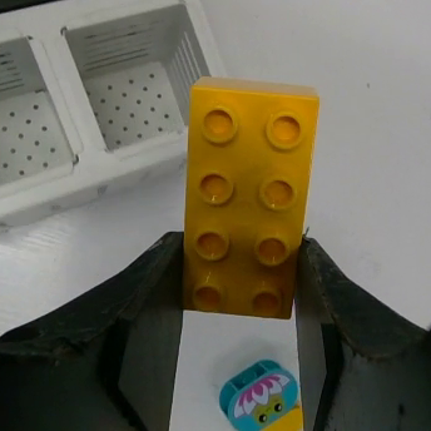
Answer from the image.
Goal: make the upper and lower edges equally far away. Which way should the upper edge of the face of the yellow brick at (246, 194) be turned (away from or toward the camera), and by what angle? Turn it away from the camera by 18°
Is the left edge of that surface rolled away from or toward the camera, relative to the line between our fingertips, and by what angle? 0°
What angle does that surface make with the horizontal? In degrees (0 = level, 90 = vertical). 29°
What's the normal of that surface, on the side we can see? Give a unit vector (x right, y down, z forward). x=-0.09, y=0.35, z=-0.93
